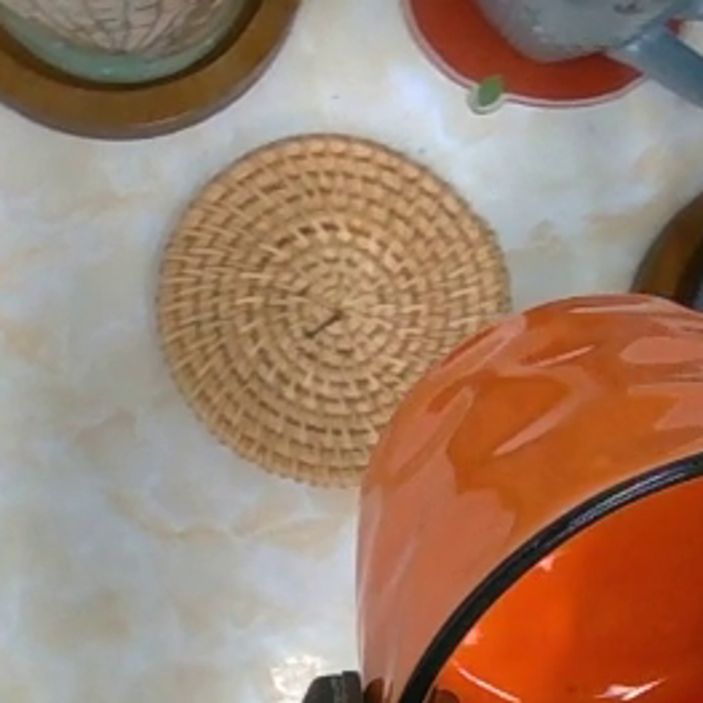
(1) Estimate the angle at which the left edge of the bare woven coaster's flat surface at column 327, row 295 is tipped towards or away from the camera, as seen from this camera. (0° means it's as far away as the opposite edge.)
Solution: 7° towards
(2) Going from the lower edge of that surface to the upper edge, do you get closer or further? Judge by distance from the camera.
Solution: further
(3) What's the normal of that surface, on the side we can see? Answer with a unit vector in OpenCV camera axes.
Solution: [0.13, -0.10, -0.99]
